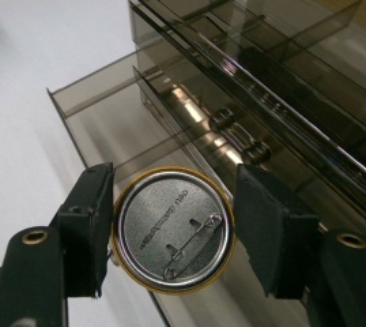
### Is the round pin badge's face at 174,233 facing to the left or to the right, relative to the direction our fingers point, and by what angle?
2° left

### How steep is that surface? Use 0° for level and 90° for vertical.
14°

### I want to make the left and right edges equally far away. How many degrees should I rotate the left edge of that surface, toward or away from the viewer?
turn it 4° away from the viewer

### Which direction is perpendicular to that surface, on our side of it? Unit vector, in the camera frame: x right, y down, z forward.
x=0.10, y=-0.30, z=-0.95

